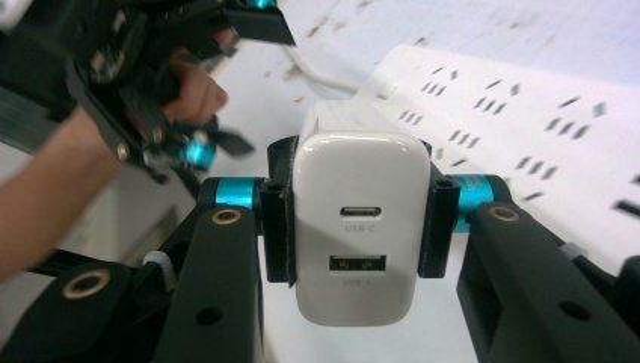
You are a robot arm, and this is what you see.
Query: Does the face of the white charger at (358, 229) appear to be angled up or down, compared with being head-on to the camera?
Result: down
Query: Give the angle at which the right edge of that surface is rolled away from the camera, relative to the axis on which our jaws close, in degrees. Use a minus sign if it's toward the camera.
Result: -2
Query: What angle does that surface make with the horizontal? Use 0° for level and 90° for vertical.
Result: 57 deg
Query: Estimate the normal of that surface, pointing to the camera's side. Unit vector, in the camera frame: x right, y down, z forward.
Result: [-0.03, 0.31, -0.95]
